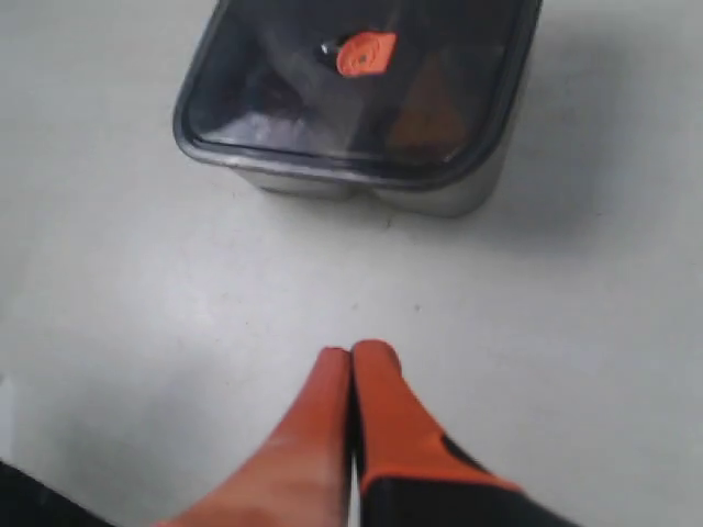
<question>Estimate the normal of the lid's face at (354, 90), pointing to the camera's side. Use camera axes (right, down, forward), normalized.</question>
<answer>[-0.41, -0.30, -0.86]</answer>
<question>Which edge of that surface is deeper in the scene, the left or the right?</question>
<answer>The left edge</answer>
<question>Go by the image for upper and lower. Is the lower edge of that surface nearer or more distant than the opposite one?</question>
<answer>Nearer</answer>
